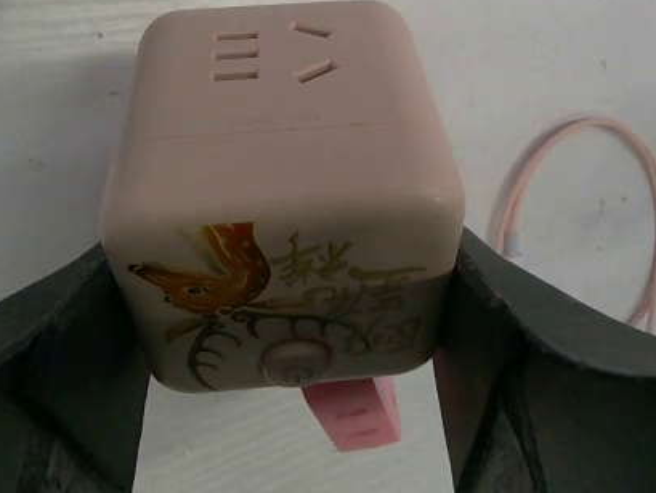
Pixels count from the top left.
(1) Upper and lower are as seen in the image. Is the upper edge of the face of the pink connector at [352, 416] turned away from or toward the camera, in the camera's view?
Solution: toward the camera
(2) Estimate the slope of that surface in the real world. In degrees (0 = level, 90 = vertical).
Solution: 42 degrees
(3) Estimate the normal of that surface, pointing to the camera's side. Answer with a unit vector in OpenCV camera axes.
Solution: x=0.07, y=0.80, z=-0.60
